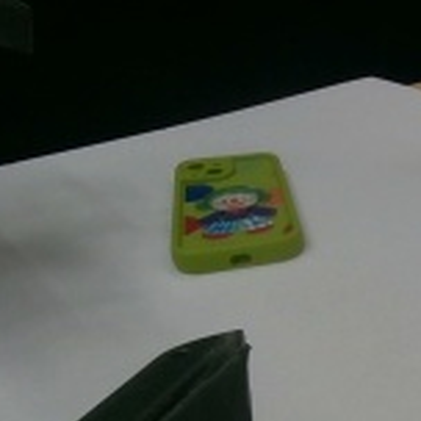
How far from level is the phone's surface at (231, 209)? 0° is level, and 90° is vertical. 1°
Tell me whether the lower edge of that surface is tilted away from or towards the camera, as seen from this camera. towards the camera
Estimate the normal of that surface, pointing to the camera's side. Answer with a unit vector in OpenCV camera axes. x=-0.22, y=-0.89, z=-0.41
